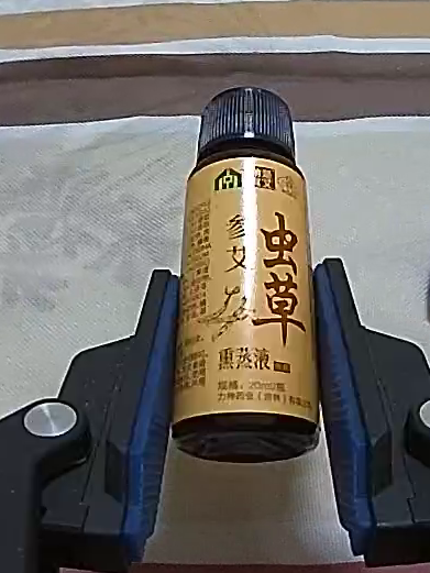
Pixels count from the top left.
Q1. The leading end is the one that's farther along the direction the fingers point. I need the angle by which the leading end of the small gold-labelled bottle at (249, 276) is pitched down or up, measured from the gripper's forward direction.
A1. up by 34°

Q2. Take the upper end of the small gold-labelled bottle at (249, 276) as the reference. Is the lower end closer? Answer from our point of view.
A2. yes

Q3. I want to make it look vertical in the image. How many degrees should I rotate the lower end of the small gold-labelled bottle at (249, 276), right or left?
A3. turn it right by 1°

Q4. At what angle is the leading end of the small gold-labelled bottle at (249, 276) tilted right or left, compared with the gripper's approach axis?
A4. right by 1°

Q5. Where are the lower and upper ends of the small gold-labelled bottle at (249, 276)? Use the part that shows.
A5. (246, 463) and (251, 87)

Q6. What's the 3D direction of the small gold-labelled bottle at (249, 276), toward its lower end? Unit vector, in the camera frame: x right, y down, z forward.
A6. (-0.04, 0.89, -0.45)

